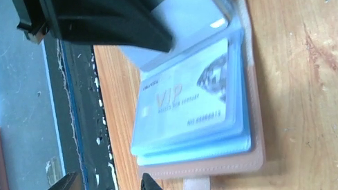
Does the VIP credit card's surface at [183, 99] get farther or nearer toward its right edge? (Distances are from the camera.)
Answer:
Nearer.
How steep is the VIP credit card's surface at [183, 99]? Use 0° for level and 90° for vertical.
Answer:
21 degrees.
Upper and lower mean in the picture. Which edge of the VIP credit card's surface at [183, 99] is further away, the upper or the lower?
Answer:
Upper.
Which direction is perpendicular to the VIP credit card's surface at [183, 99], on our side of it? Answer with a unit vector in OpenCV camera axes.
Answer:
x=-0.71, y=-0.35, z=-0.61
